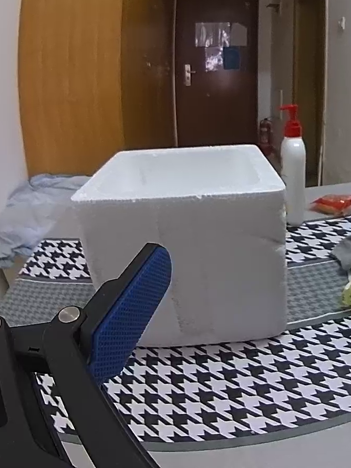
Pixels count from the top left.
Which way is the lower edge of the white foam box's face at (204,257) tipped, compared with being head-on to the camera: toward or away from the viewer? away from the viewer
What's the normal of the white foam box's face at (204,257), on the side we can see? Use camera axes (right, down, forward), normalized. x=-0.07, y=0.46, z=-0.88
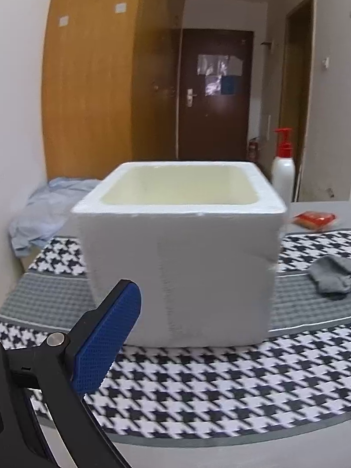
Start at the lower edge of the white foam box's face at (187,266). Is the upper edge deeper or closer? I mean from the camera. closer
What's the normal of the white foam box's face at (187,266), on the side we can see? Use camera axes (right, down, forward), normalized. x=-0.08, y=0.48, z=-0.88
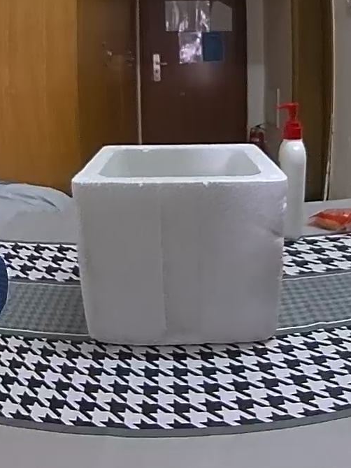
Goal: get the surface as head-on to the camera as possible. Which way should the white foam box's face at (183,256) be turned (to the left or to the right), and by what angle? turn it 1° to the left
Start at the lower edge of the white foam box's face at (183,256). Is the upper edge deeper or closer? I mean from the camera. closer
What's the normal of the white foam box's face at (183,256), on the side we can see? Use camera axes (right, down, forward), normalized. x=0.00, y=0.37, z=-0.93
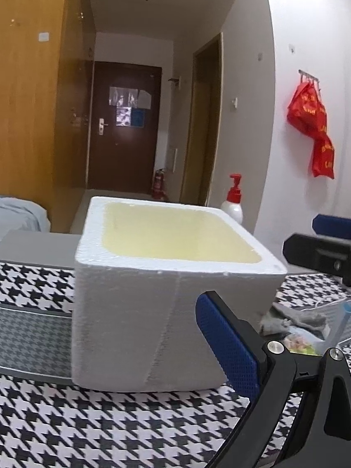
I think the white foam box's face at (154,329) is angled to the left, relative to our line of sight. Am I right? nope
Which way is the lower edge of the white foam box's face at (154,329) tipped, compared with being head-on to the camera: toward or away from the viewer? away from the viewer
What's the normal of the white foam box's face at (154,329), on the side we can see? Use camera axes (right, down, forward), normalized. x=0.24, y=0.40, z=-0.88
